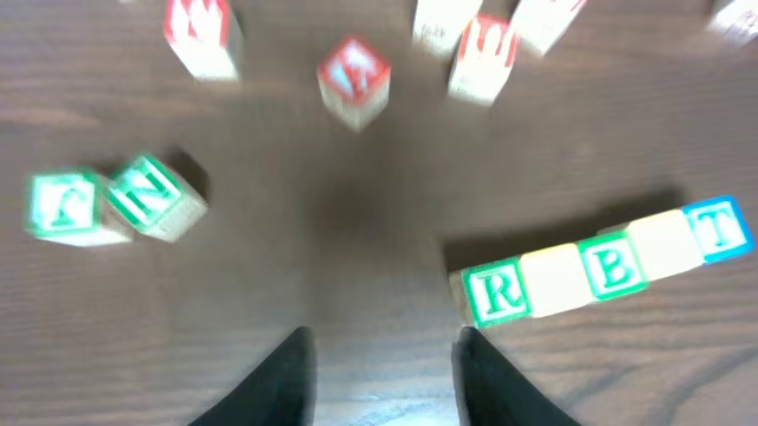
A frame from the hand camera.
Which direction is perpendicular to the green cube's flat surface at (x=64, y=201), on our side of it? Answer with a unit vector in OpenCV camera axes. (0.05, -0.18, -0.98)
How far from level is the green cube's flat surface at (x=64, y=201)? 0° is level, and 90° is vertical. 2 deg
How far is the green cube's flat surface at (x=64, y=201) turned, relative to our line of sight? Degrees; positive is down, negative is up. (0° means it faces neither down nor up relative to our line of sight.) -14
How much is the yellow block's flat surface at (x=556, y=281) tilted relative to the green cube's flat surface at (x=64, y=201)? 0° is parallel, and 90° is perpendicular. 2 deg
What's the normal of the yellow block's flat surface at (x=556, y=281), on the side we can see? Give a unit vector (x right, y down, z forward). (0.04, -0.22, -0.98)
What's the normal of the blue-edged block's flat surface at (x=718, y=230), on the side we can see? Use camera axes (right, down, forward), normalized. (0.03, -0.22, -0.98)
